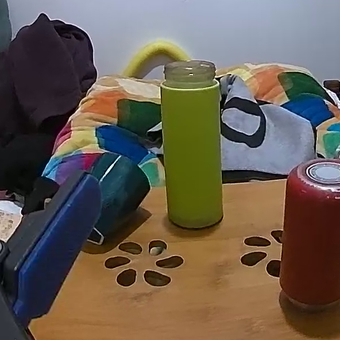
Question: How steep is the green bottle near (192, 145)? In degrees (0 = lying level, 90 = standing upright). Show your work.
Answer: Ends: upper (191, 61); lower (195, 228)
Axis, lower to upper (right, down, forward): (-0.04, -0.90, -0.44)
Up: (-0.05, -0.89, -0.45)
Result: 89 degrees.

